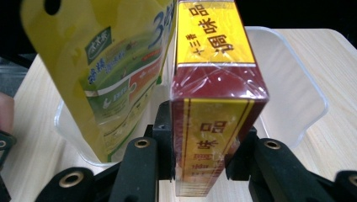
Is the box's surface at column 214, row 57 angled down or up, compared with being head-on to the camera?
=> Up
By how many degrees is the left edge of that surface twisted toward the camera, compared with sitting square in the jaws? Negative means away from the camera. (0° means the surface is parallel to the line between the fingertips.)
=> 0
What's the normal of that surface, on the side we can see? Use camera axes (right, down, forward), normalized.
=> (0.01, -0.55, -0.84)
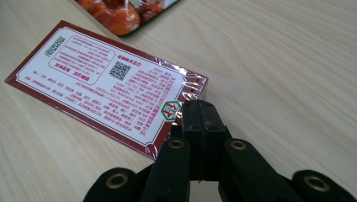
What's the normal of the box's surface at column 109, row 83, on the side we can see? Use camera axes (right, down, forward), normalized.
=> (-0.04, -0.37, -0.93)
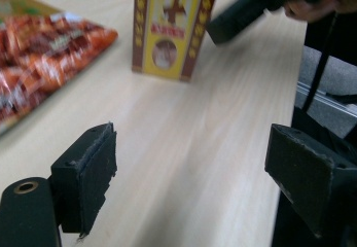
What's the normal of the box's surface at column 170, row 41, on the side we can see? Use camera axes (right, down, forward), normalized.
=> (-0.09, 0.74, -0.67)
